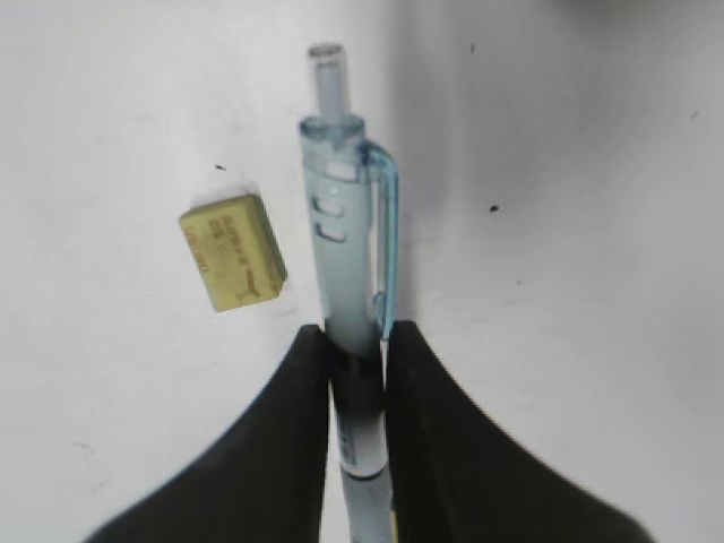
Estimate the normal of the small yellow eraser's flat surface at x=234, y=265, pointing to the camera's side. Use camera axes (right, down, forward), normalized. (-0.12, 0.44, -0.89)
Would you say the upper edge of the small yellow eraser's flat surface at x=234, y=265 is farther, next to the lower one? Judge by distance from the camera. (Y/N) N
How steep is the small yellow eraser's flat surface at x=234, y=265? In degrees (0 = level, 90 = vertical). 6 degrees
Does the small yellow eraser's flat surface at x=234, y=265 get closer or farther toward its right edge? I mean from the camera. Closer
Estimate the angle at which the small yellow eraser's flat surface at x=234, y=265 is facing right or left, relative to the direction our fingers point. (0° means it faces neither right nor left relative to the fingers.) Left by 9 degrees
